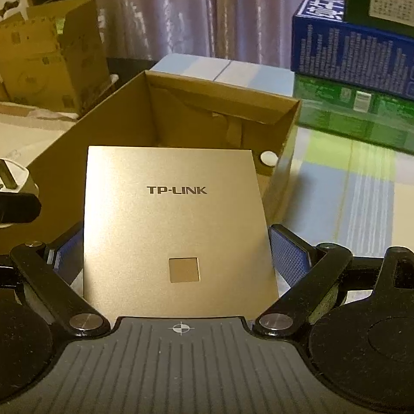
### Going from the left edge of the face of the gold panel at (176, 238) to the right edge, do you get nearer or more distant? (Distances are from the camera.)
More distant

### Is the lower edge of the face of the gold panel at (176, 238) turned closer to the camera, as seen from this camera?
Yes

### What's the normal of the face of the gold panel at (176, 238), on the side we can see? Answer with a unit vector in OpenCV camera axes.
x=0.26, y=-0.39, z=-0.89

